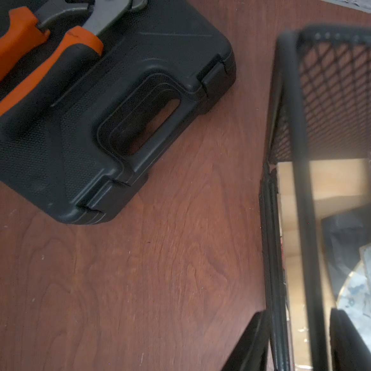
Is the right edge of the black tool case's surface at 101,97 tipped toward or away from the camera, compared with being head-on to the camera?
Toward the camera.
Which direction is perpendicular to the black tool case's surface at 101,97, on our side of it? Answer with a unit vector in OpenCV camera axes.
[-0.27, -0.08, -0.96]
